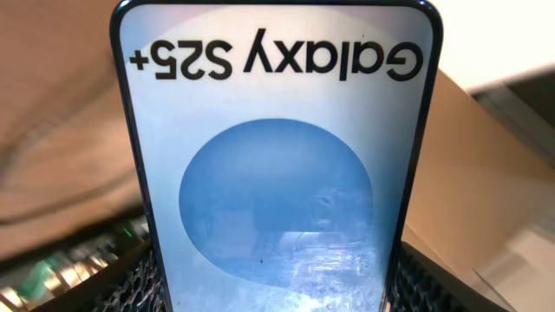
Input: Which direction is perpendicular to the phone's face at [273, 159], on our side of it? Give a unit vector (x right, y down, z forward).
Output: [0.00, 0.37, -0.93]
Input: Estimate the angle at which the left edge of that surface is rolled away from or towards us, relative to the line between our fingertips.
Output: 1 deg towards
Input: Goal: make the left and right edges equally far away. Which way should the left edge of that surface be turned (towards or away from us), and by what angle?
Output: turn it 1 deg towards us
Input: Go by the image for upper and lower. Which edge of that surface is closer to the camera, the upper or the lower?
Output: upper
